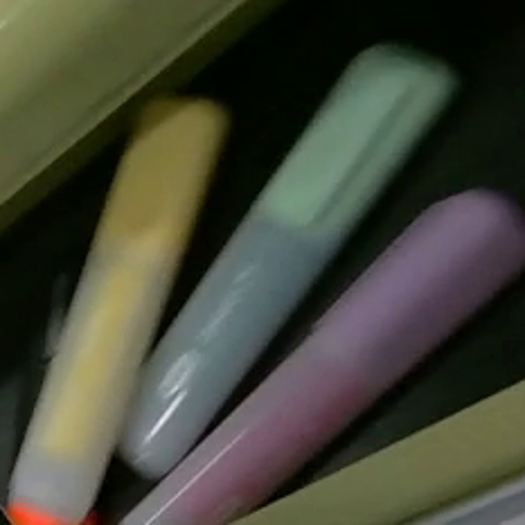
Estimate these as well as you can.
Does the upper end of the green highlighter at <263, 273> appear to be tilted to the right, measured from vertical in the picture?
yes
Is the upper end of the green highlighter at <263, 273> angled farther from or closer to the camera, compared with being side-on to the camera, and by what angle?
closer to the camera by 5°
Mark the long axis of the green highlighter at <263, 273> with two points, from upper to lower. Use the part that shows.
<422, 52> and <126, 463>
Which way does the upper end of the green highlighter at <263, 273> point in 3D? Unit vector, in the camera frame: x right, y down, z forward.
x=0.56, y=-0.83, z=-0.07
